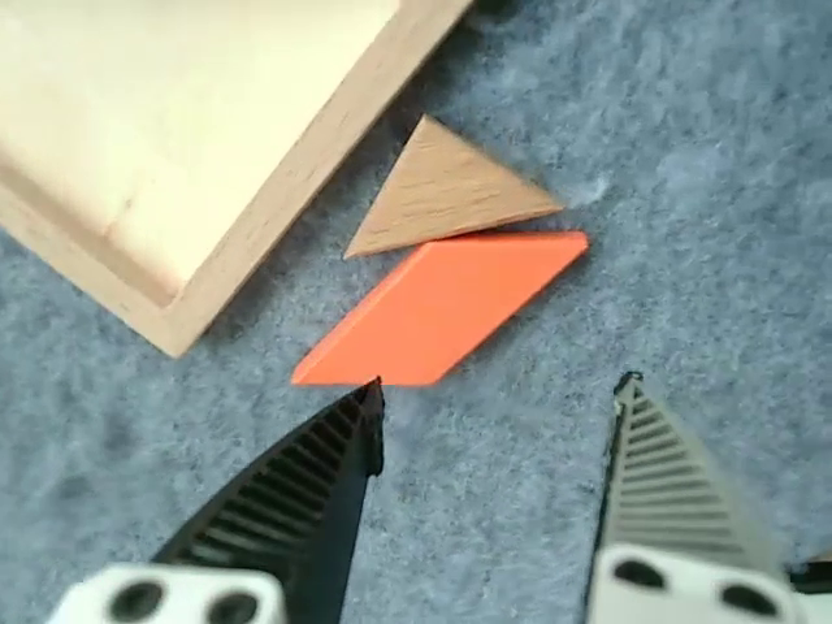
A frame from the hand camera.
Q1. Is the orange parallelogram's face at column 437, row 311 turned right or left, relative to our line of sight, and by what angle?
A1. Left by 2 deg

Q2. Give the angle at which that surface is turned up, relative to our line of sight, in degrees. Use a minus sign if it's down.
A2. -24

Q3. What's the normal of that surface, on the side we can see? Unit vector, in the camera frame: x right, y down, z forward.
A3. x=-0.06, y=0.41, z=-0.91

